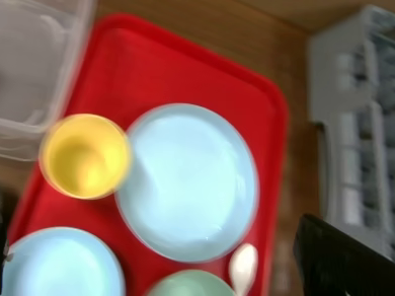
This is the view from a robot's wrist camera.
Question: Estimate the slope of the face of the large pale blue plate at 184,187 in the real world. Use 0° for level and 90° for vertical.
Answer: 1 degree

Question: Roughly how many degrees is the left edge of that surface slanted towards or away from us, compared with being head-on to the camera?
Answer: 25 degrees towards

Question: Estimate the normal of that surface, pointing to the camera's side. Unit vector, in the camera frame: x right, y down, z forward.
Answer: (0.46, -0.18, -0.87)

